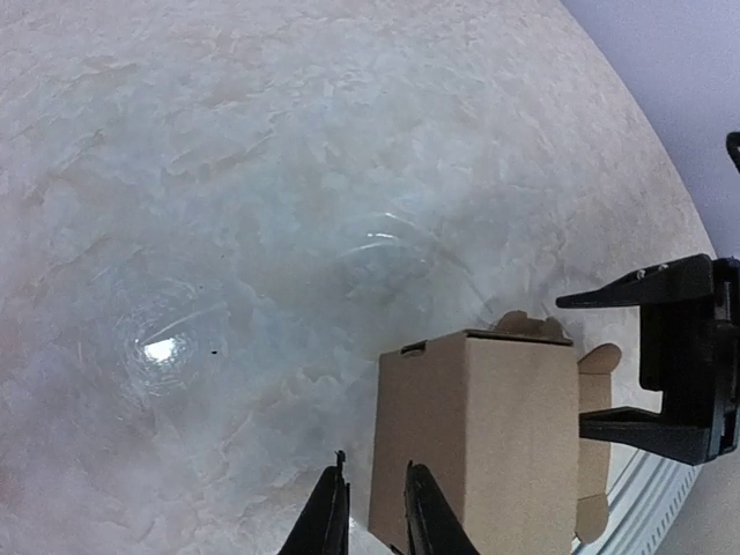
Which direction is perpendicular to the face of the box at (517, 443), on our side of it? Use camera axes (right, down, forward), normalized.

x=0.27, y=-0.28, z=-0.92

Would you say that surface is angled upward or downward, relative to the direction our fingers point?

up

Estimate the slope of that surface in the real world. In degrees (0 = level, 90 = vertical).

5 deg

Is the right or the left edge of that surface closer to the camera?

left

